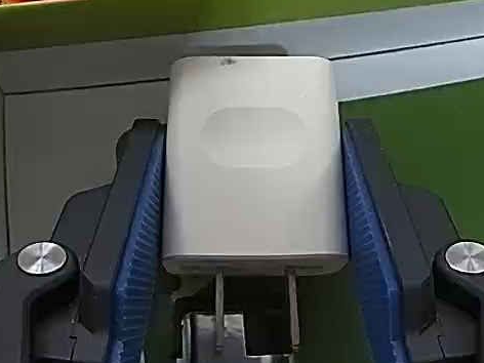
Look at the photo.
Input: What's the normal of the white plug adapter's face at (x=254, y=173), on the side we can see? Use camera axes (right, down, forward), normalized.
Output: x=0.02, y=-0.24, z=-0.97
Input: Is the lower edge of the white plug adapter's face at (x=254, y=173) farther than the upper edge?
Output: No
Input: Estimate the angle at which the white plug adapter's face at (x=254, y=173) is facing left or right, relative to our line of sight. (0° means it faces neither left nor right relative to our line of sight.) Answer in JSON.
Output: {"direction": "right", "degrees": 2}
